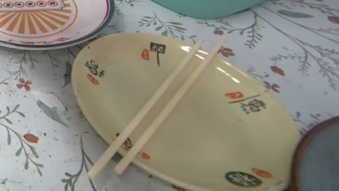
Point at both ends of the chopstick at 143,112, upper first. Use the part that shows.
203,39 and 88,178
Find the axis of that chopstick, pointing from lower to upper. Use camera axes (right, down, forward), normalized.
[0.35, -0.50, 0.79]
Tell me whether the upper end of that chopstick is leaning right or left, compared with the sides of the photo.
Right.
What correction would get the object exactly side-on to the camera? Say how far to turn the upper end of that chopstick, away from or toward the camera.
Turn it toward the camera by 52°.
